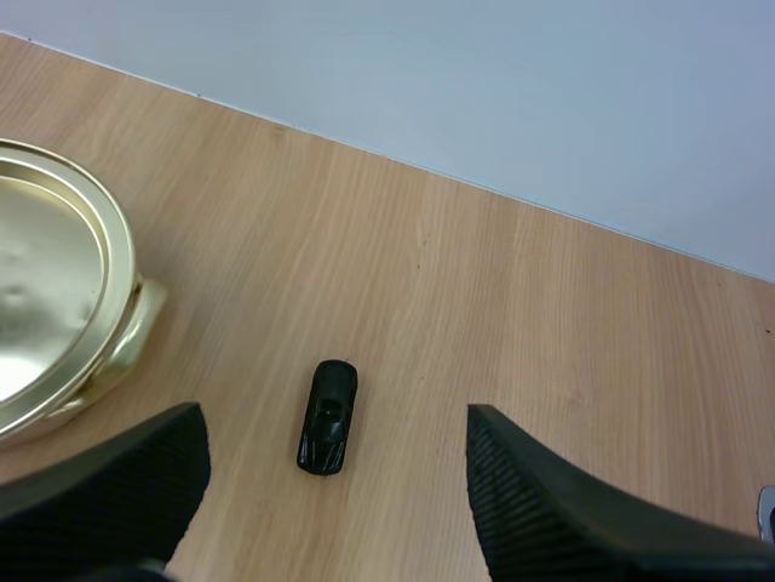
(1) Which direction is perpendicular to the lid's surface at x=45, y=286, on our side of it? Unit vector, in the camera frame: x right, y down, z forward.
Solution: [0.22, -0.38, -0.90]
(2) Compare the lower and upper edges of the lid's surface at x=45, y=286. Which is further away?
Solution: The upper edge
